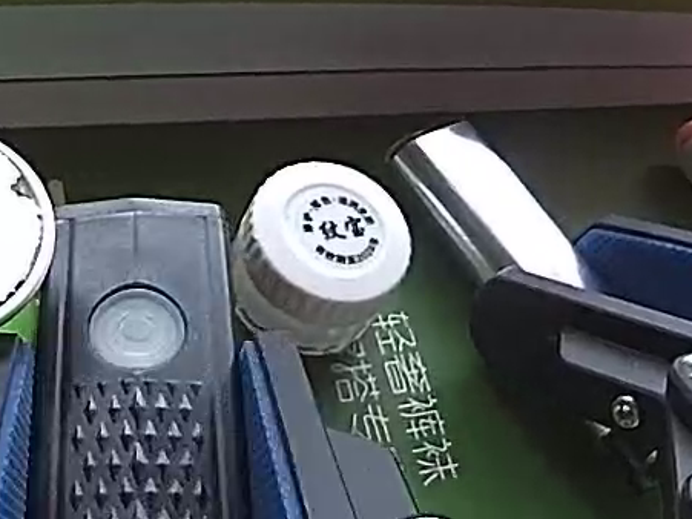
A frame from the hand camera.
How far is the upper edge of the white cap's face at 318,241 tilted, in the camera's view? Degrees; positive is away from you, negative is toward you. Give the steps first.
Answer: Normal (right, down, forward): x=0.34, y=-0.51, z=-0.79
Result: 33
